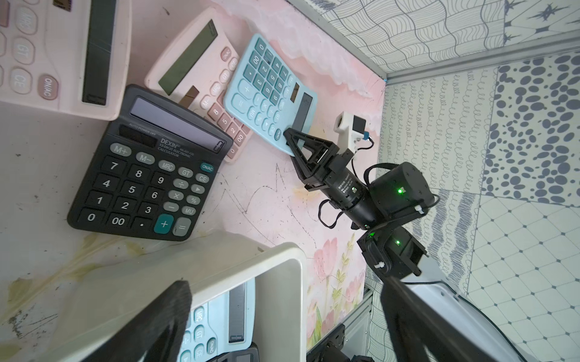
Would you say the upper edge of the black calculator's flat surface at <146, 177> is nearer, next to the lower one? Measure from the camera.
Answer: Yes.
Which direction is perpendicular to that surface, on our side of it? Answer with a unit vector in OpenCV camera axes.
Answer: [0.67, 0.26, -0.70]
